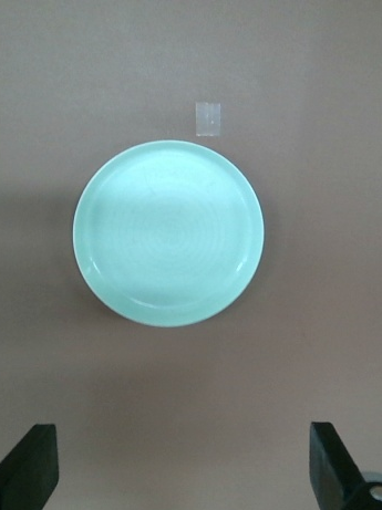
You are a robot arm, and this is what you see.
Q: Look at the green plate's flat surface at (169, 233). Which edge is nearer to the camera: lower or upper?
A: upper
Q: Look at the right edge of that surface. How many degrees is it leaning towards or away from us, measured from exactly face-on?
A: 5° away
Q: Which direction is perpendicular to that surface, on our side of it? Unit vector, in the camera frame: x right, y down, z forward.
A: x=0.13, y=0.26, z=-0.96
